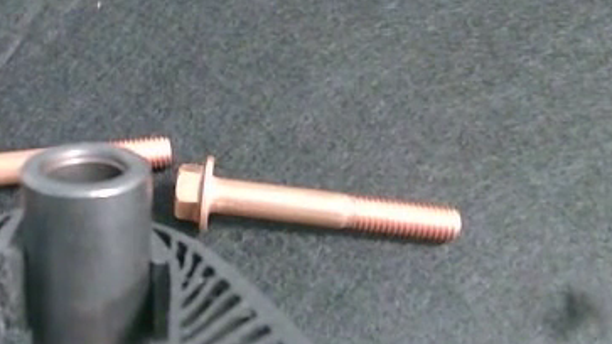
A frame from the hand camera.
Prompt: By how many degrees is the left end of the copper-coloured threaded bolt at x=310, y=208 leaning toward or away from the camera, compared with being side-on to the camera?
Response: Toward by 12°

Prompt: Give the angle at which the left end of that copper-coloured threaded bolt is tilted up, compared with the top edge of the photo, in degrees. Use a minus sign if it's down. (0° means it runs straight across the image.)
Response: 7

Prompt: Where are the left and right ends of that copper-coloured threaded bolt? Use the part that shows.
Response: x=175, y=191 and x=461, y=226

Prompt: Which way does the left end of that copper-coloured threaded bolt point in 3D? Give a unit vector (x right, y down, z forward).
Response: x=-0.98, y=-0.11, z=-0.18

